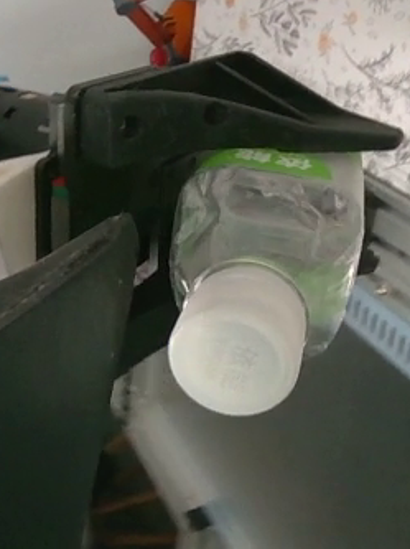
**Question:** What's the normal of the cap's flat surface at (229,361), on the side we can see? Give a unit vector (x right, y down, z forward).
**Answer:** (-0.27, 0.39, -0.88)

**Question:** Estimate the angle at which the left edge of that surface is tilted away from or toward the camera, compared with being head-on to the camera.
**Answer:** 15° away.

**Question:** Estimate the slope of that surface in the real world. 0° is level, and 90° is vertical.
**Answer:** 47°.

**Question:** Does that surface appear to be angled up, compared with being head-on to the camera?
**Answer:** No.

